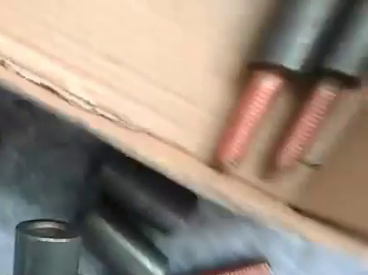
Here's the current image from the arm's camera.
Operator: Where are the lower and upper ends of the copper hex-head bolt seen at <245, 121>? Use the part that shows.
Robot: <220, 168> and <272, 69>
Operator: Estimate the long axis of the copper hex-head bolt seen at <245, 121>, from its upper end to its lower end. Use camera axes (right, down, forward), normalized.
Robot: [-0.41, 0.91, 0.00]
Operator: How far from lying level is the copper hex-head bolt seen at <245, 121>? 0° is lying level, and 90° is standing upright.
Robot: 4°
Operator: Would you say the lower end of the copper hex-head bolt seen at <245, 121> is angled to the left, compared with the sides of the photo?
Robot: yep
